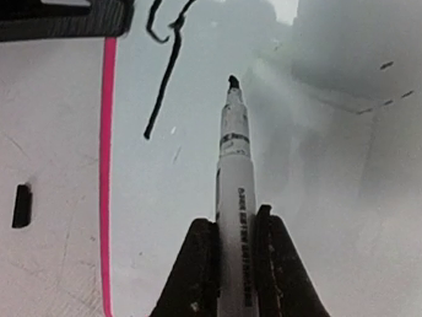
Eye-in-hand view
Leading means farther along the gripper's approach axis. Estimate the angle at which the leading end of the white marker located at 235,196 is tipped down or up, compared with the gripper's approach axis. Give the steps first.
Ends: upper 234,76; lower 237,316
Axis, lower to upper (right, down, forward): [0.04, -0.74, 0.67]
Fingers: [0.04, -0.70, 0.71]
Result: up by 3°
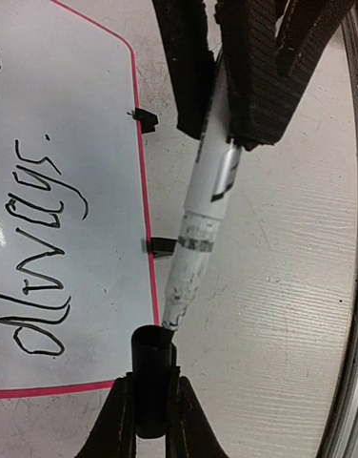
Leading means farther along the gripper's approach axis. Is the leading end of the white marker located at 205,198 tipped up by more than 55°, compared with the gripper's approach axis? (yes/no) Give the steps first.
Ends: upper 231,65; lower 174,331
Axis, lower to upper (right, down, forward): [0.21, -0.96, -0.16]
Fingers: [-0.06, -0.45, 0.89]
Result: yes
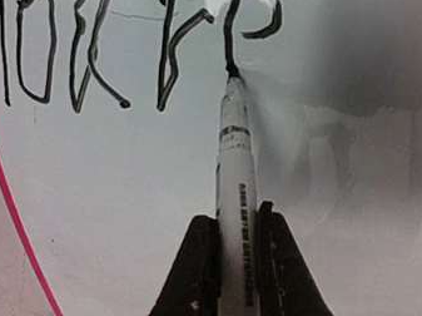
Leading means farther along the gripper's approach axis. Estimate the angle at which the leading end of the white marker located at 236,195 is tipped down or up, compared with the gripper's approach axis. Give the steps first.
Ends: upper 232,75; lower 240,315
Axis, lower to upper (right, down, forward): [0.03, -0.67, 0.74]
Fingers: [0.04, -0.71, 0.71]
Result: down by 3°
